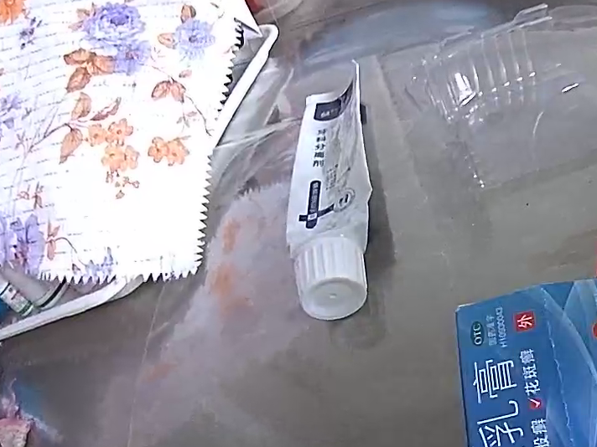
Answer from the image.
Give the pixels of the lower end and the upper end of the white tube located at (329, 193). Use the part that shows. (333, 320) and (335, 66)
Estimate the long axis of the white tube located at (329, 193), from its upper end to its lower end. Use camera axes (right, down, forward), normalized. [-0.03, 0.58, -0.81]
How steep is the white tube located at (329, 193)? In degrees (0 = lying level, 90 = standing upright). 7°.
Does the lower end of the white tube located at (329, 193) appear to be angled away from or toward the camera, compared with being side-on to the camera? Toward.
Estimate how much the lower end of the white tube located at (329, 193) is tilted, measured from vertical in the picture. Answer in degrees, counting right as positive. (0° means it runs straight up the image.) 0
